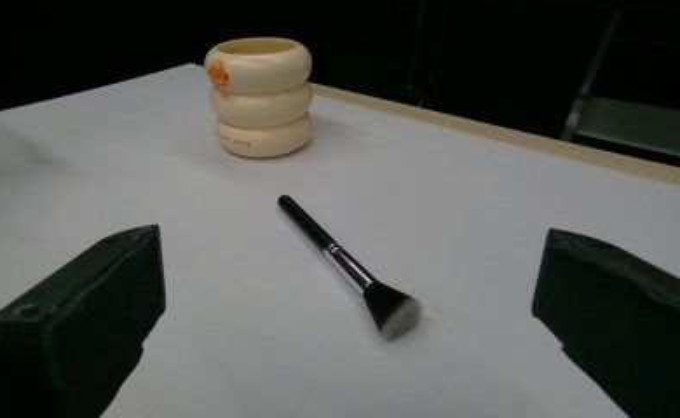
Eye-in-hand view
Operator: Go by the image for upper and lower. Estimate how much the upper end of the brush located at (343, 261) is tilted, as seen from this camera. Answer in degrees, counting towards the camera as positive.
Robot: -42
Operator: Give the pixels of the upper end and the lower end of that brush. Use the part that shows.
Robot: (280, 197) and (411, 329)
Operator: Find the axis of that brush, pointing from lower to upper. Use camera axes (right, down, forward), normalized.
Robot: [-0.54, -0.45, 0.71]
